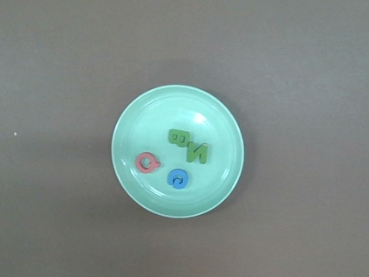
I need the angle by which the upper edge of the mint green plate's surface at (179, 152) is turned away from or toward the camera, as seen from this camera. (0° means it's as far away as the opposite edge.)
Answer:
6 degrees toward the camera.
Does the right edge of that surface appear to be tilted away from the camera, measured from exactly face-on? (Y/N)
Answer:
N
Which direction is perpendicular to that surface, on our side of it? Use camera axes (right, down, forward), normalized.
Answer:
[-0.13, 0.06, -0.99]
